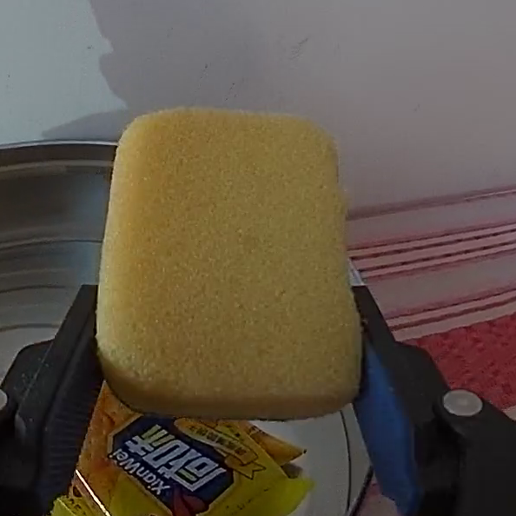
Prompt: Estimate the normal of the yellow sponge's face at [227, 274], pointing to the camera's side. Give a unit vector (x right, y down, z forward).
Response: (0.10, -0.35, -0.93)

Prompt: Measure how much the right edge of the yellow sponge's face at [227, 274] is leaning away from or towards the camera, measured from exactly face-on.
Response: Away from the camera by 3 degrees

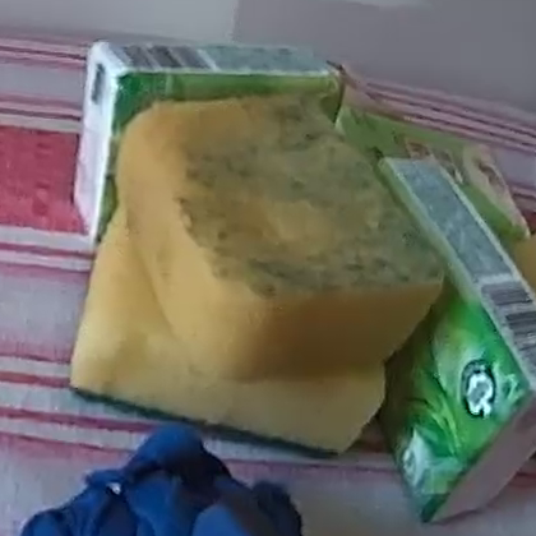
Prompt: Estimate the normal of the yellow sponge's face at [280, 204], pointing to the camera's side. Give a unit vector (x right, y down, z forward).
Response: (0.31, -0.69, -0.65)

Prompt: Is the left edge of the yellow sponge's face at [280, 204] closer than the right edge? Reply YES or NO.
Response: YES

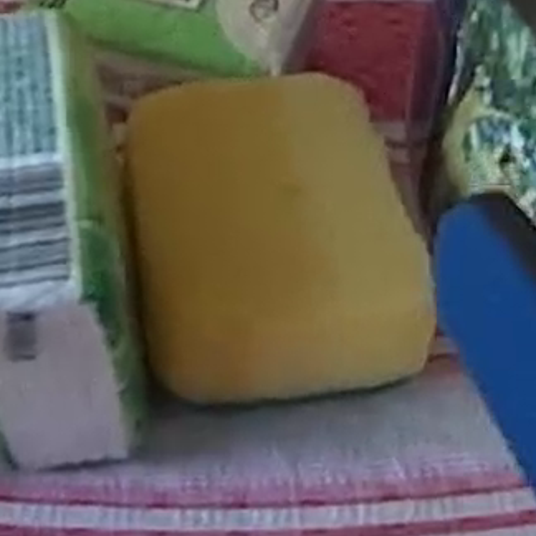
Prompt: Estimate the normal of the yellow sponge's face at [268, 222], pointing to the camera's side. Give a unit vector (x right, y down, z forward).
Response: (0.07, -0.59, -0.80)

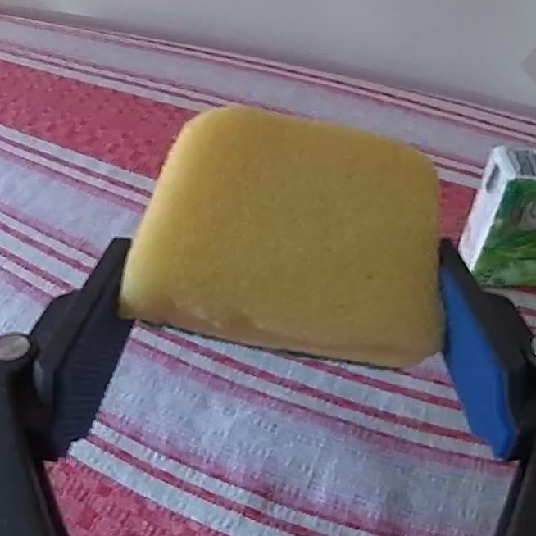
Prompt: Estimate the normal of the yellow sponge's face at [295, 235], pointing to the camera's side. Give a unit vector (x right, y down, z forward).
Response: (0.12, -0.32, -0.94)

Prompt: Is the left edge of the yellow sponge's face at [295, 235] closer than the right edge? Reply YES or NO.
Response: YES

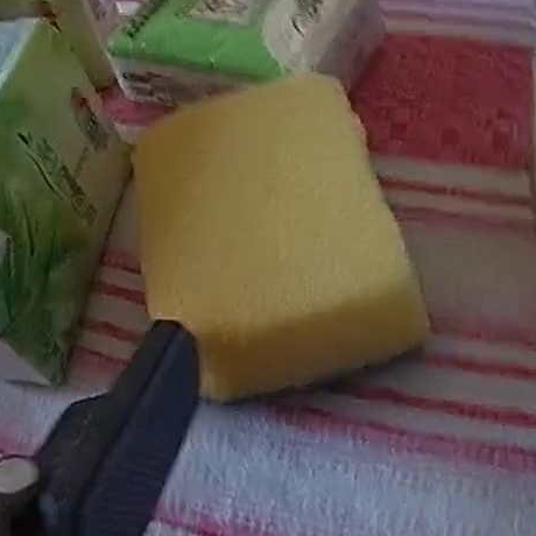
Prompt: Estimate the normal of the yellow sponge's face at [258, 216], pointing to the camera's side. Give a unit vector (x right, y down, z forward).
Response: (-0.30, -0.50, -0.81)

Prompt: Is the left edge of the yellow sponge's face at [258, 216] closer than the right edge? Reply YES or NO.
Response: NO

